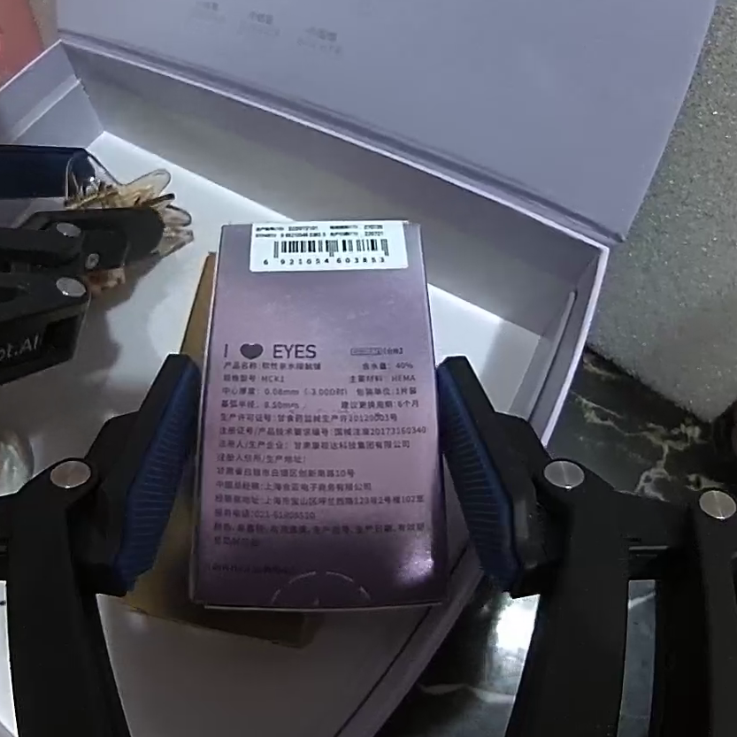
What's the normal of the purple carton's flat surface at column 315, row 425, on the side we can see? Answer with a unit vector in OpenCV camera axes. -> x=0.07, y=-0.35, z=-0.94
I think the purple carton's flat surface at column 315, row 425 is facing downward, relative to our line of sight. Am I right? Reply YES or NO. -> NO
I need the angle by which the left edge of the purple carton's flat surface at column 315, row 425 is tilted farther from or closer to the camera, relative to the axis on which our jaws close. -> Farther from the camera by 1°.
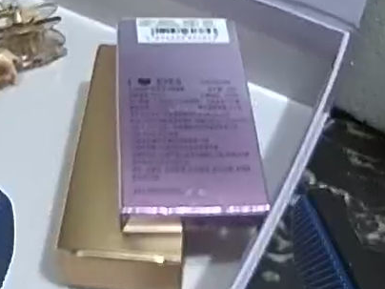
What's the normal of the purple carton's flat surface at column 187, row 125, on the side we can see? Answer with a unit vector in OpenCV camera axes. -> x=0.13, y=-0.54, z=-0.83
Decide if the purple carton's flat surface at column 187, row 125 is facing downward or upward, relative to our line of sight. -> Upward.
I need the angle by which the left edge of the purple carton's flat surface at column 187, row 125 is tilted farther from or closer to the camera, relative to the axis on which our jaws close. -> Closer to the camera by 4°.
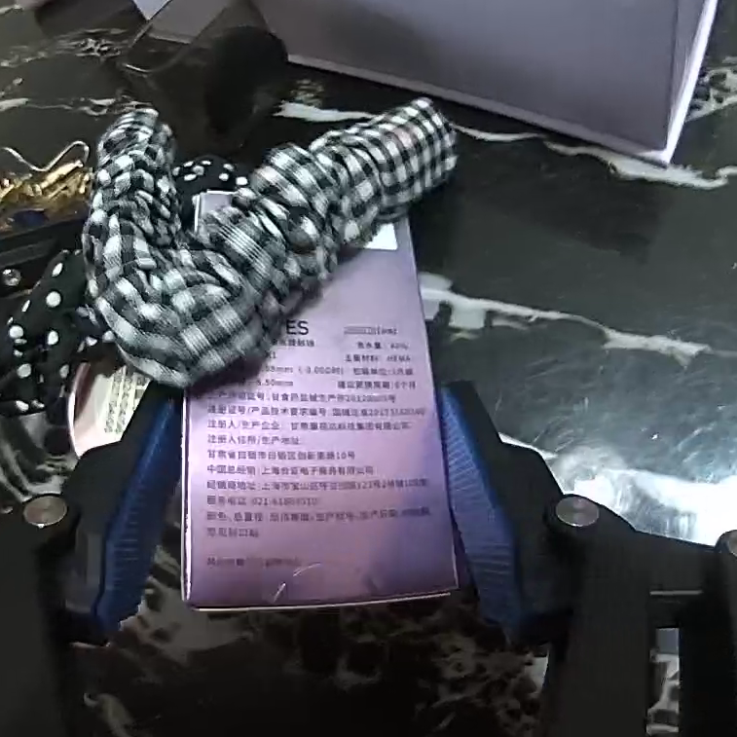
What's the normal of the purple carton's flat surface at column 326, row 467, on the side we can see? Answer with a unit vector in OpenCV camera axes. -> x=0.23, y=-0.40, z=-0.89
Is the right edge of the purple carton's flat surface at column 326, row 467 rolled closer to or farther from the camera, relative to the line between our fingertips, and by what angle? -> Farther from the camera by 8°.
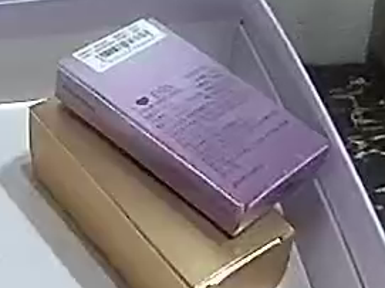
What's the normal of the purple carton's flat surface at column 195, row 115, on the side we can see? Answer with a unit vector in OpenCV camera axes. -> x=0.18, y=-0.72, z=-0.67
